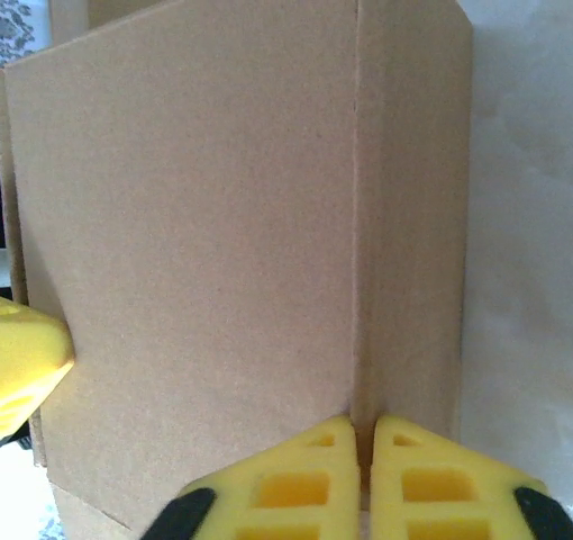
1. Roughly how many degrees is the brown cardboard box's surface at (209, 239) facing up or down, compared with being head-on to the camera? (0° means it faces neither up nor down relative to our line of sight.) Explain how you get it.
Normal (right, down, forward): (-0.66, 0.13, -0.74)
Result: 7 degrees down
